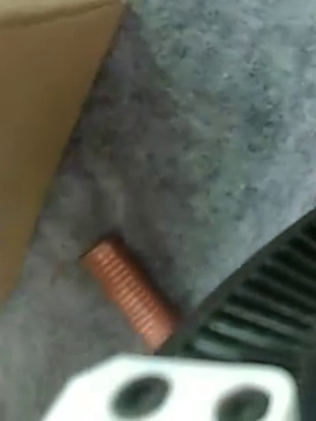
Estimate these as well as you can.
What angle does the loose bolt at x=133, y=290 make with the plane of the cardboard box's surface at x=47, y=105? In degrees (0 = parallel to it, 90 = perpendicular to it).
64 degrees
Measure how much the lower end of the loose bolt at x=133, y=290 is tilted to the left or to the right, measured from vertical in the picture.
right by 37 degrees
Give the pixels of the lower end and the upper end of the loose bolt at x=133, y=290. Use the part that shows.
x=169, y=339 and x=96, y=242
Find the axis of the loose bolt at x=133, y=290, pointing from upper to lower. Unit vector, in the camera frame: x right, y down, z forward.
[0.57, 0.82, 0.01]
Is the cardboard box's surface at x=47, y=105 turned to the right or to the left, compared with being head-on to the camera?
right
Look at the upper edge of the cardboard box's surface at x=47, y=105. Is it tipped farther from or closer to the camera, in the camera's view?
closer
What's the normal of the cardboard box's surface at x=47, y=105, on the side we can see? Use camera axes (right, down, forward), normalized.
[0.83, 0.52, -0.21]
